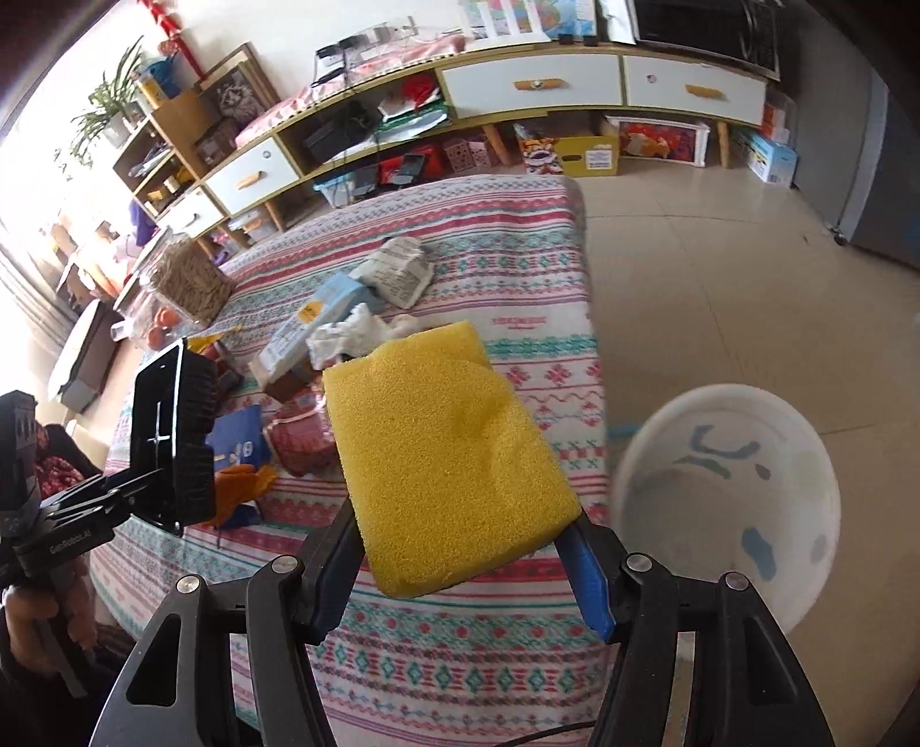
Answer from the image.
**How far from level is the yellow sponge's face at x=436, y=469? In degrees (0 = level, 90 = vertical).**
17 degrees

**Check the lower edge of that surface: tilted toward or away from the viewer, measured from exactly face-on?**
toward the viewer

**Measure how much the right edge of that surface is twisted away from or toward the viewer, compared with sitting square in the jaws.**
3 degrees away from the viewer

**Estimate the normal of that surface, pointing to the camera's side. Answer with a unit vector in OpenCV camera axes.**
[0.05, -0.49, -0.87]

